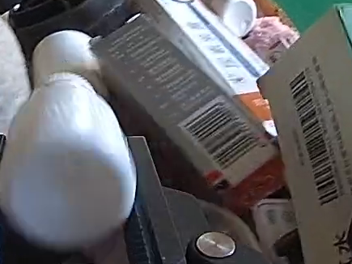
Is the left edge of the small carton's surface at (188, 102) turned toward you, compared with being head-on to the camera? No
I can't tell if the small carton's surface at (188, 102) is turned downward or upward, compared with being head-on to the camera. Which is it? Up
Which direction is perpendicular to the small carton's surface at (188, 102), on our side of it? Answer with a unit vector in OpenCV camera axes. x=-0.20, y=-0.54, z=-0.82
